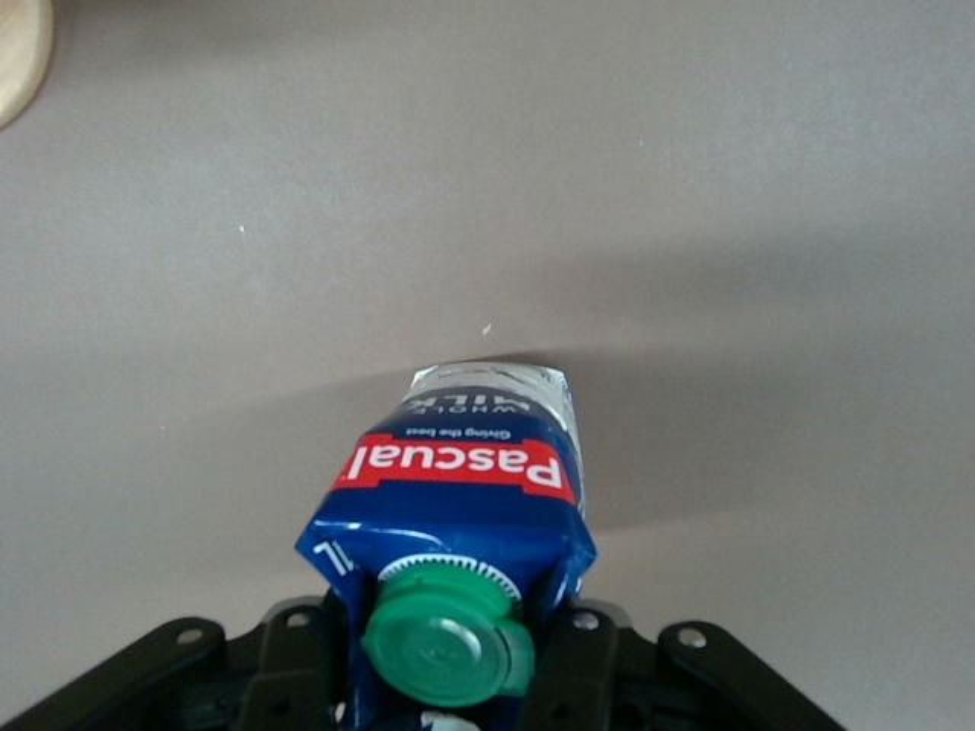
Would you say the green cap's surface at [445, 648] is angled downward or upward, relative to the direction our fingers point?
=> down
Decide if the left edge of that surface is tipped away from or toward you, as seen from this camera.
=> away
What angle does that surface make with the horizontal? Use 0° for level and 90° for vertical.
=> 8°
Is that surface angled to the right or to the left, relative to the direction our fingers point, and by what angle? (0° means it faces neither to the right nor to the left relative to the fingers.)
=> 6° left
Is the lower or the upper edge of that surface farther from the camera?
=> lower
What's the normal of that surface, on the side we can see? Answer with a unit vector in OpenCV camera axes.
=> (-0.10, 0.31, -0.95)
